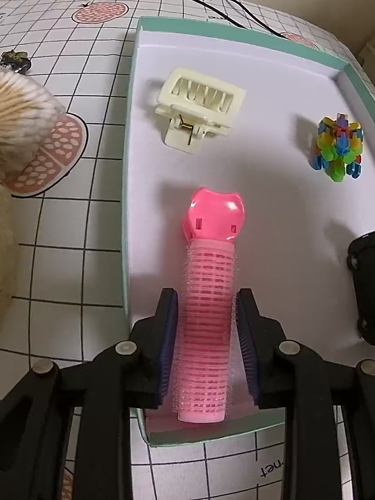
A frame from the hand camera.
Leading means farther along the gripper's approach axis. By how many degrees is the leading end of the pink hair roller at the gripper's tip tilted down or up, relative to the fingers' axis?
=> up by 53 degrees
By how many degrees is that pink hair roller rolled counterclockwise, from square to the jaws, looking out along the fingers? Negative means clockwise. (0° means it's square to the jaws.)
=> -5
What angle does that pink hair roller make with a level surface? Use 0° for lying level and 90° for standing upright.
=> 2 degrees
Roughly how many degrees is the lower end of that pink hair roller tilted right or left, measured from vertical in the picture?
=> left by 4 degrees
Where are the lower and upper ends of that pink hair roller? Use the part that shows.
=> x=198, y=423 and x=216, y=188
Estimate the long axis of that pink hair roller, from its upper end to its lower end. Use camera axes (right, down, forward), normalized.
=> (-0.10, 0.95, -0.28)
